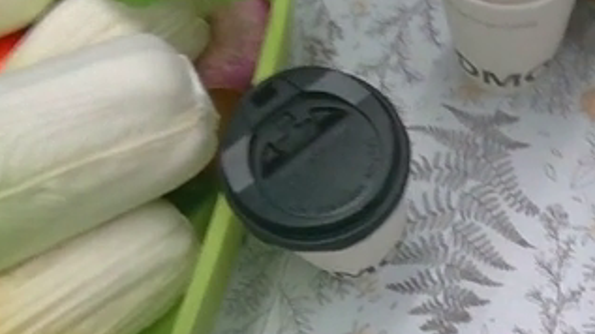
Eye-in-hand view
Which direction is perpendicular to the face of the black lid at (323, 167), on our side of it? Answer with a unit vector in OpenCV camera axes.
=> x=-0.24, y=-0.40, z=-0.89
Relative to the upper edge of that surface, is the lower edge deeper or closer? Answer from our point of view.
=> Closer.
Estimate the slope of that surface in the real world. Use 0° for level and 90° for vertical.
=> 0°.
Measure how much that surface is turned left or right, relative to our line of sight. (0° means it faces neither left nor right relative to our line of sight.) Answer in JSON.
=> {"direction": "left", "degrees": 13}
